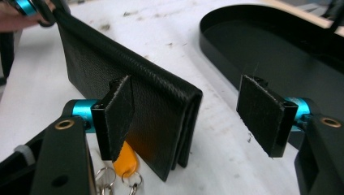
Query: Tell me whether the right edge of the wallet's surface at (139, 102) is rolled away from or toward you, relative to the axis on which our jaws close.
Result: Toward.
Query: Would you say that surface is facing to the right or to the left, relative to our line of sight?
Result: Left.
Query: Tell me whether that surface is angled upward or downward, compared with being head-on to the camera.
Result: Down.
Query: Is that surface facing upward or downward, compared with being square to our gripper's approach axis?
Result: Down.
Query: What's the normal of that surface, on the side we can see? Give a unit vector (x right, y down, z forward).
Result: [-0.65, 0.34, -0.68]
